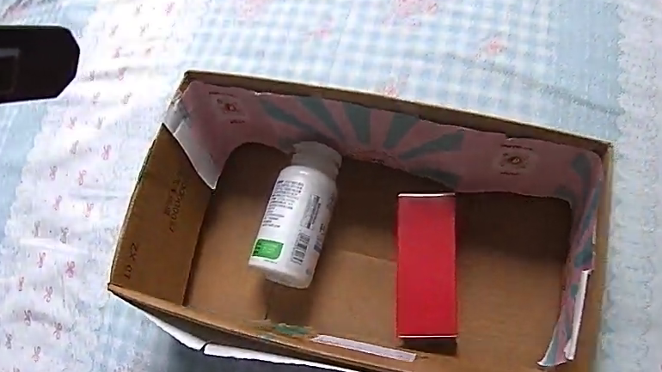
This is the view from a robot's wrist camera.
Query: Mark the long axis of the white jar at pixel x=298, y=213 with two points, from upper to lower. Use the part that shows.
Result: x=321, y=143 and x=278, y=283
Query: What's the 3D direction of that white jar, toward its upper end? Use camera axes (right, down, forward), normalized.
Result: (0.27, -0.89, 0.36)
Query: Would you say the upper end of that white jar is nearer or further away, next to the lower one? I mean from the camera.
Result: further away
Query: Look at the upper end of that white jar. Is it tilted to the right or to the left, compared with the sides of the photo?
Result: right
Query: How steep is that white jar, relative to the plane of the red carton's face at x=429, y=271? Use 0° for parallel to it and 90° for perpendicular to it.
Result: 2°
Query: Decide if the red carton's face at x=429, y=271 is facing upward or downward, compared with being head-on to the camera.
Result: up
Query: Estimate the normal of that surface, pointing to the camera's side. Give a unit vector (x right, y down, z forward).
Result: (-0.23, -0.39, -0.89)
